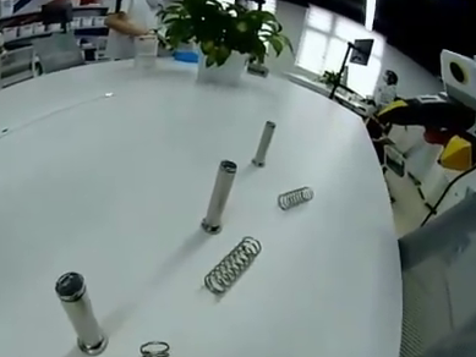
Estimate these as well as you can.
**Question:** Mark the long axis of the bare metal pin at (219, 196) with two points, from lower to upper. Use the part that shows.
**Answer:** (208, 232) and (230, 161)

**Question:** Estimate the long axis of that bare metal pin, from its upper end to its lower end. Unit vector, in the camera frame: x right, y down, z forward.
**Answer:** x=-0.29, y=0.82, z=0.49

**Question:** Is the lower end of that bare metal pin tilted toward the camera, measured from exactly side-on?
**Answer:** no

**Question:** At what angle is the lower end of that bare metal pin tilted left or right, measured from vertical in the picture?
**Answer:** 17° left

